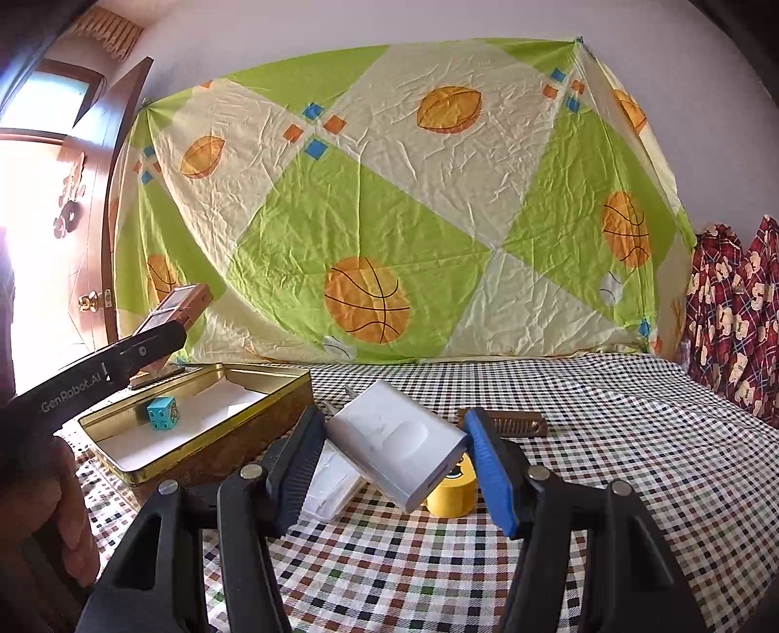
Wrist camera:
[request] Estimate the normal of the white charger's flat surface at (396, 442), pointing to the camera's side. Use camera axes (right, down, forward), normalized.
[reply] [-0.12, -0.75, -0.65]
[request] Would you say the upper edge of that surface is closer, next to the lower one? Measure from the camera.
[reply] No
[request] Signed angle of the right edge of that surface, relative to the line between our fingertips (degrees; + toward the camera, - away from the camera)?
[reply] 7
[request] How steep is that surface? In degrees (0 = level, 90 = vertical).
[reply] 34 deg
